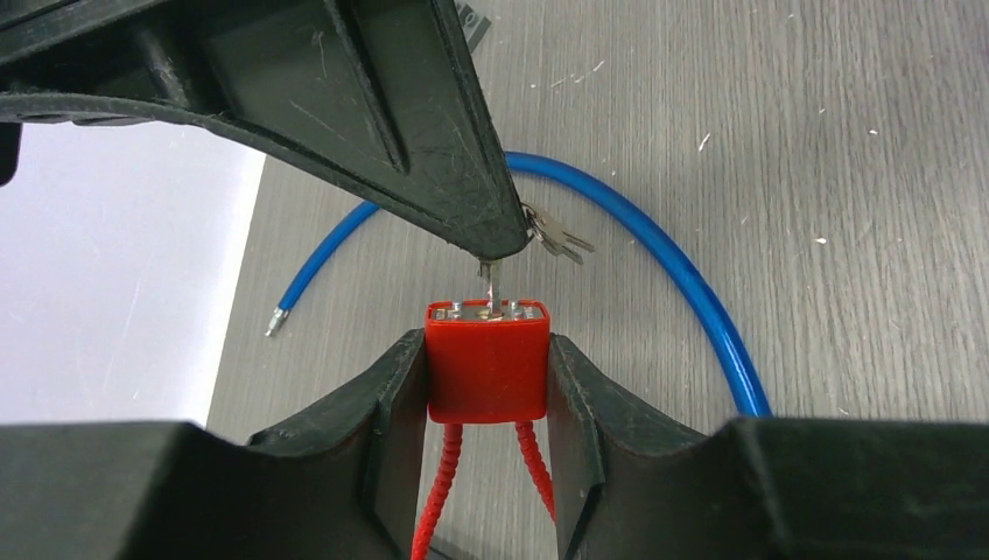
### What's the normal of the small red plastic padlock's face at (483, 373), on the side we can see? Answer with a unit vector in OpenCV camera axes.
(0.03, 0.22, -0.97)

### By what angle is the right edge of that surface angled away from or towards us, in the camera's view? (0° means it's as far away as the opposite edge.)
0°

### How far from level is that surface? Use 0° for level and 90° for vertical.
50°

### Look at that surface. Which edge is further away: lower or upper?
Lower

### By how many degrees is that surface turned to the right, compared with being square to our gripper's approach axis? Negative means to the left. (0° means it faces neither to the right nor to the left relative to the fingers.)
1

